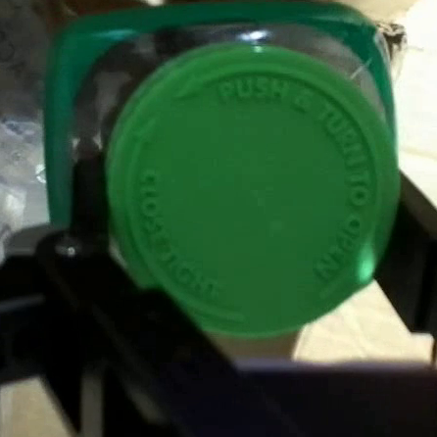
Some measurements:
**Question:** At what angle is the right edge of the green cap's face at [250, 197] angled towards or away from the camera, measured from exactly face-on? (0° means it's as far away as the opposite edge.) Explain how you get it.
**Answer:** Normal (right, down, forward): x=0.17, y=0.29, z=-0.94
Result: away from the camera by 13 deg

